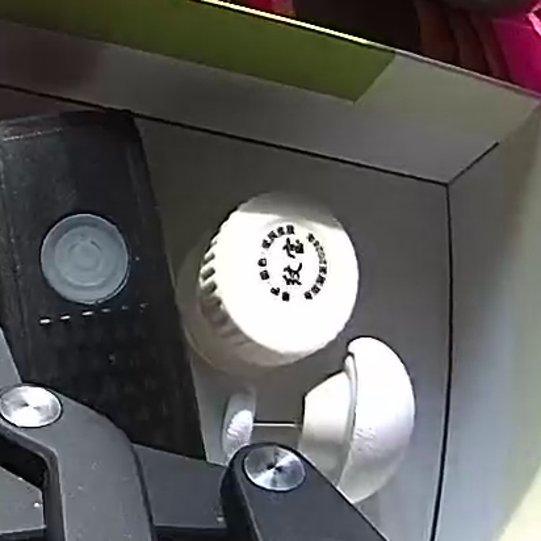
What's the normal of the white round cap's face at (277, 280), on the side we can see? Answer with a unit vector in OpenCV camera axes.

x=0.42, y=-0.29, z=-0.86

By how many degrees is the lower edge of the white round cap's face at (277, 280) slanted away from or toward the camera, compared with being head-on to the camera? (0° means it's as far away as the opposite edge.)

18° toward the camera

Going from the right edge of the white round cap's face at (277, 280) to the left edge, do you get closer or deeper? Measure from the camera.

closer

